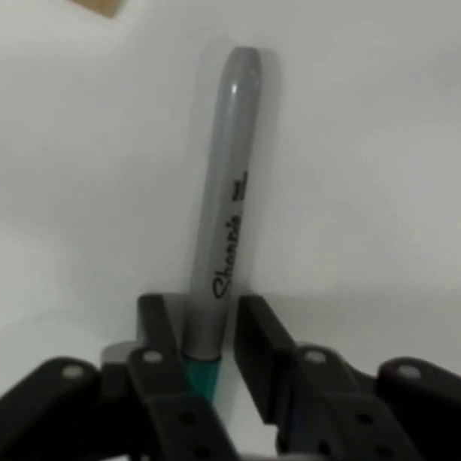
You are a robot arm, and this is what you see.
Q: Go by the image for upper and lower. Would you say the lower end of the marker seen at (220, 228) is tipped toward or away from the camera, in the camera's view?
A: Away from the camera.
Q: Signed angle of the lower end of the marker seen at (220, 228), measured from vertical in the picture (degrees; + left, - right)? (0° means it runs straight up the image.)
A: 8
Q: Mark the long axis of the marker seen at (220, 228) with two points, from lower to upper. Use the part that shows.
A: (195, 397) and (246, 47)
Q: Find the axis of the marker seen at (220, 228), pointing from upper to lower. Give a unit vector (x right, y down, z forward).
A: [-0.13, 0.96, 0.26]
